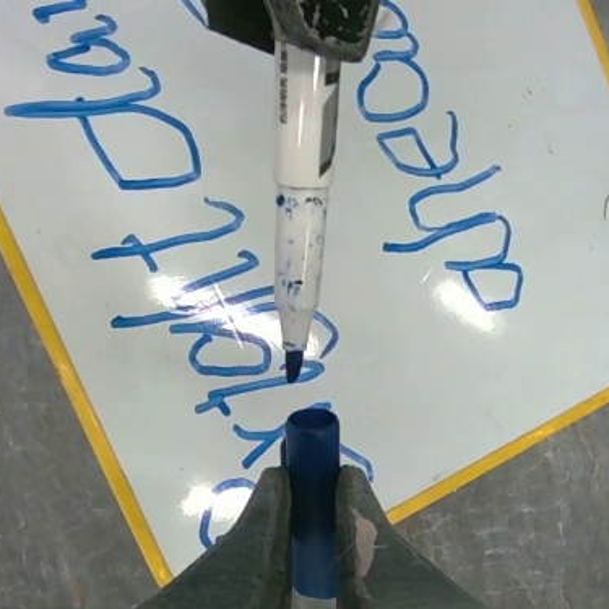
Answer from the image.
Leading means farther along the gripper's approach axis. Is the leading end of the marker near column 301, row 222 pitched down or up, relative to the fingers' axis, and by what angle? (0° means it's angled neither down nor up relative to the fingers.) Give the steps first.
Ends: upper column 311, row 44; lower column 291, row 382
Axis, lower to upper (right, down, forward): [0.06, -0.93, -0.37]
Fingers: [0.01, -0.69, 0.73]
Result: Up by 68°

